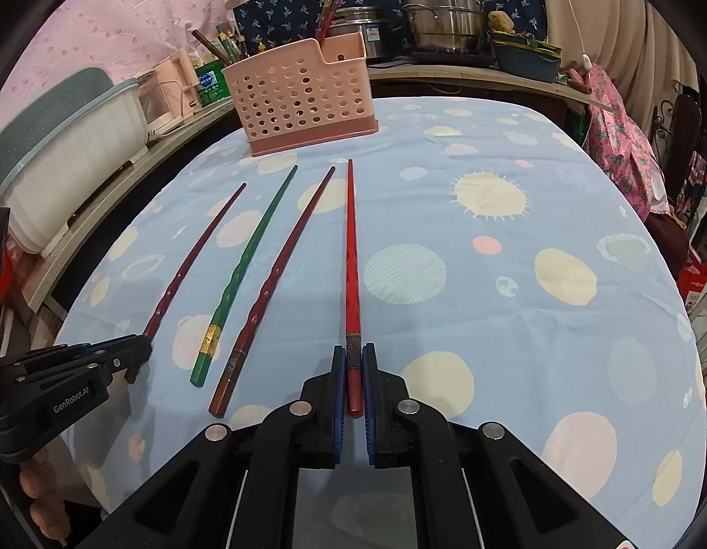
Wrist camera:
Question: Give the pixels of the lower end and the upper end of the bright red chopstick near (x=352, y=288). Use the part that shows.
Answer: (x=355, y=417) and (x=349, y=159)

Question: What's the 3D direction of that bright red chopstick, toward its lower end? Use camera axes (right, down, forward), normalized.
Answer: x=0.02, y=0.73, z=-0.69

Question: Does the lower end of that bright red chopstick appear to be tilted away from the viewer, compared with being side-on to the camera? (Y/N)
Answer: N

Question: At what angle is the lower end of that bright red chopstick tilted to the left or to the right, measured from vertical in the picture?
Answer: to the right by 1°

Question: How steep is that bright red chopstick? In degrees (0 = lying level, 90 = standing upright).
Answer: 2°

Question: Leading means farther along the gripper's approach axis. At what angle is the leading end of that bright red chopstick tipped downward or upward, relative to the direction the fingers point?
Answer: upward by 34°

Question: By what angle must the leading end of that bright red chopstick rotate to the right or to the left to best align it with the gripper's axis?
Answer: turn it to the right by 2°

